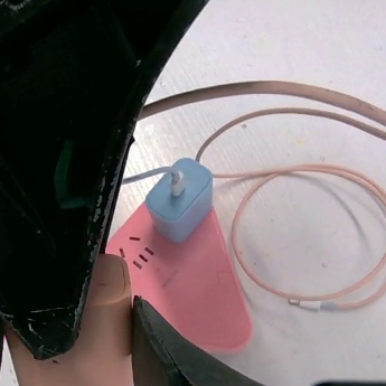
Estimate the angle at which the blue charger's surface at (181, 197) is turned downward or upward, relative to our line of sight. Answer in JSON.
{"direction": "up", "degrees": 20}
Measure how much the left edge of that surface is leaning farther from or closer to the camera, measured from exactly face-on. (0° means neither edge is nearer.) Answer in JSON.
{"direction": "farther", "degrees": 2}
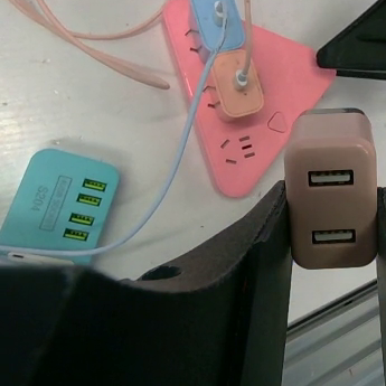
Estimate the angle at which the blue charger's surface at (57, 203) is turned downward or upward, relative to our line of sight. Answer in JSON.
{"direction": "none", "degrees": 0}
